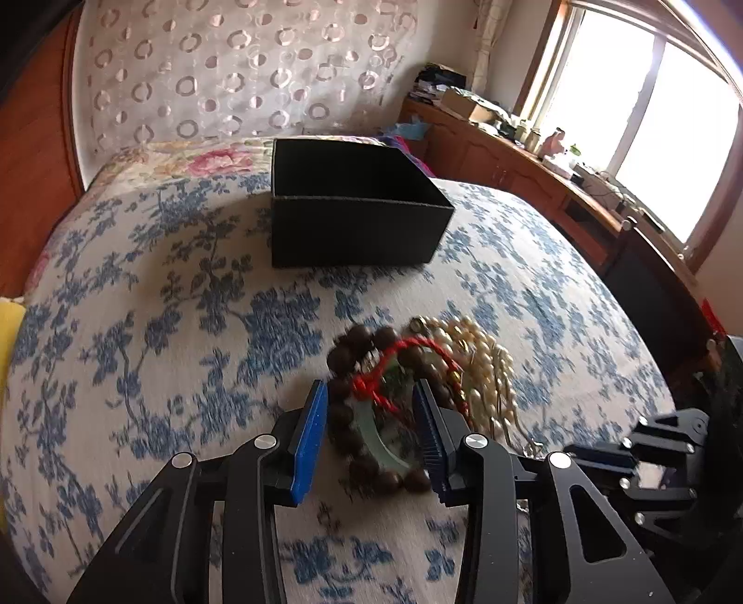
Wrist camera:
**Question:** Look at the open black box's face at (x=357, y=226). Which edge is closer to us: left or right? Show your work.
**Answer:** Normal (right, down, forward): [0.26, 0.76, -0.60]
Result: Left

